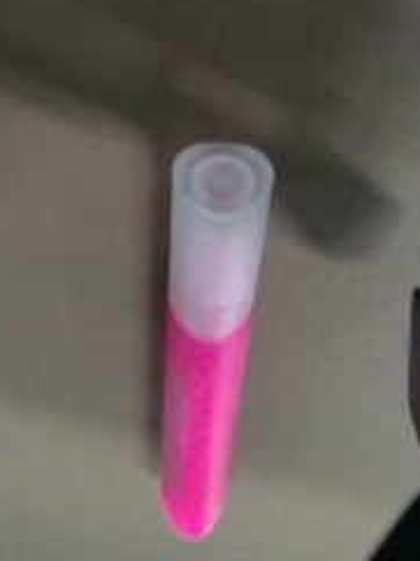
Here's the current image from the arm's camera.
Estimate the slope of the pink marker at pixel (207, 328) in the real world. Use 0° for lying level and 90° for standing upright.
3°
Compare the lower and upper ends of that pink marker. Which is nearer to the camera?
Upper
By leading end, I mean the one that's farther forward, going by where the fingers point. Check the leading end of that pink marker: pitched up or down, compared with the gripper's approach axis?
Down
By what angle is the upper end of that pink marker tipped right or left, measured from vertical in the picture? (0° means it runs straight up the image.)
4° right
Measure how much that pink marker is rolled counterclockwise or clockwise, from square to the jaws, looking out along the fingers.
6° clockwise
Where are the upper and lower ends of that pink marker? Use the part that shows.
(221, 143) and (192, 538)
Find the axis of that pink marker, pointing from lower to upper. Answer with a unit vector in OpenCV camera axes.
(0.04, -0.57, -0.82)
